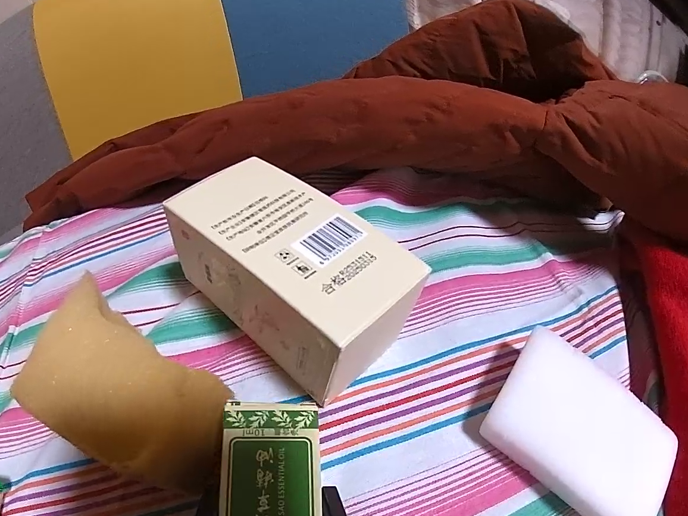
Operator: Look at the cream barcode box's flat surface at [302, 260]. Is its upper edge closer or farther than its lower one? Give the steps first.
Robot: Normal (right, down, forward): x=0.14, y=-0.66, z=-0.74
Result: farther
